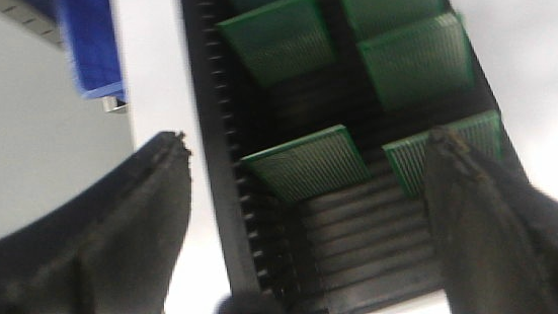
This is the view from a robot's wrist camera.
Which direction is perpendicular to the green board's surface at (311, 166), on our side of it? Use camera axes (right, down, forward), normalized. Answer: [0.18, 0.85, -0.49]
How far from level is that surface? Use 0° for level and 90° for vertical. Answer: 70°.
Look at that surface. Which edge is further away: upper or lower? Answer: Lower.
